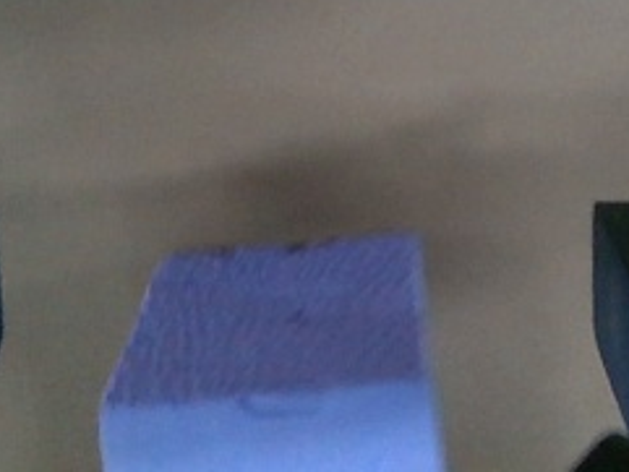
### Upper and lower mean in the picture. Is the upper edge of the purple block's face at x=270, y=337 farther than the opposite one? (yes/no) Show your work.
Normal (right, down, forward): [-0.08, -0.94, -0.33]
Result: Yes

